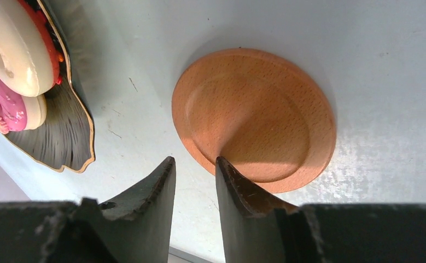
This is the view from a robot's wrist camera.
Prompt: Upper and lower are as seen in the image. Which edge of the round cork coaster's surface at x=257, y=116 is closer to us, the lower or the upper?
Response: Upper.

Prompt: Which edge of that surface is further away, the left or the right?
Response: Left.

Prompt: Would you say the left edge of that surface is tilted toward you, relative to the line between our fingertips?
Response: No.

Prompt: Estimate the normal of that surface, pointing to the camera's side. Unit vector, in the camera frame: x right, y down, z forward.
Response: (-0.45, 0.52, -0.73)

